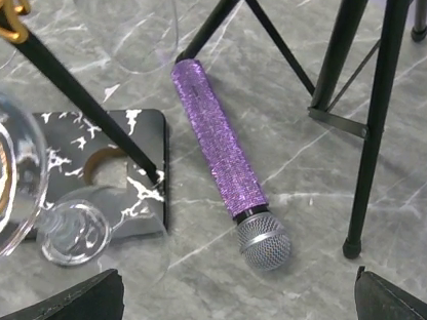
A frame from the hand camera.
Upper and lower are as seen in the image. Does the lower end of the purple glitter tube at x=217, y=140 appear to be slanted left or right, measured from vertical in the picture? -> right
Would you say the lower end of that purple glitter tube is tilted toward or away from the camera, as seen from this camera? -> toward
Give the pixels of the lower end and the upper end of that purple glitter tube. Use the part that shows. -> x=250, y=212 and x=181, y=60
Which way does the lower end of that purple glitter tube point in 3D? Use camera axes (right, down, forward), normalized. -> [0.37, 0.84, -0.40]
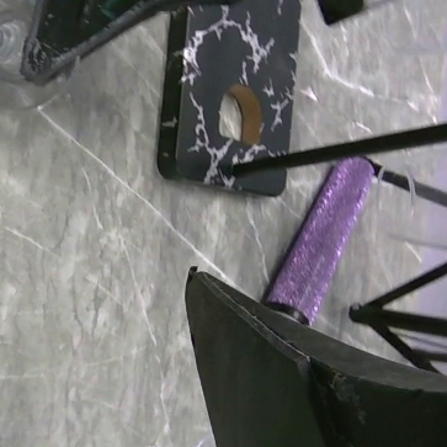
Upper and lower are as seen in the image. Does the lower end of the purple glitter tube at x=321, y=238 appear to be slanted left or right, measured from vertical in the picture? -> left
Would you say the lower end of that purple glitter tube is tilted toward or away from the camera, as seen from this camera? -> toward
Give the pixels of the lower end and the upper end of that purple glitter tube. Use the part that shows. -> x=284, y=315 and x=360, y=157
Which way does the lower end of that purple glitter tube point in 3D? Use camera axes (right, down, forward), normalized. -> [-0.42, 0.74, -0.53]
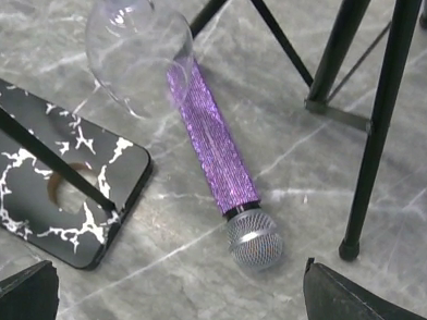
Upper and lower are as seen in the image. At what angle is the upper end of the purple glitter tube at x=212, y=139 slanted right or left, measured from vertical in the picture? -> 22° left
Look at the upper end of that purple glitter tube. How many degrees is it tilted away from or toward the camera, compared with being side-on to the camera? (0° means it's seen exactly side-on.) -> 26° away
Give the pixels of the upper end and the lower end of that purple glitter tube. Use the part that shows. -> x=183, y=66 and x=240, y=209
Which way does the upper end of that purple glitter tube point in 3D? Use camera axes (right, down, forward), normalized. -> [-0.34, -0.86, 0.39]
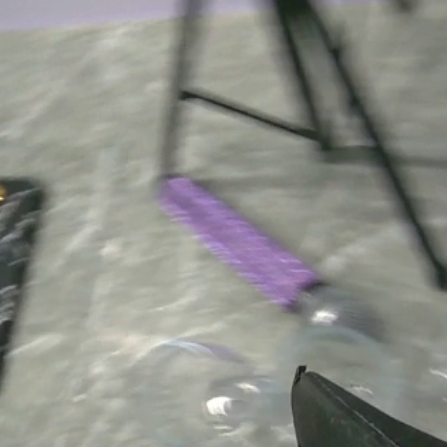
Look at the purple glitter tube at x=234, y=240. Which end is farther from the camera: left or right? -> left
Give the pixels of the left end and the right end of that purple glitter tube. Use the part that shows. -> x=163, y=180 and x=305, y=300
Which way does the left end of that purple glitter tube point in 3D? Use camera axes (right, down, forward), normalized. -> [-0.66, -0.55, 0.51]
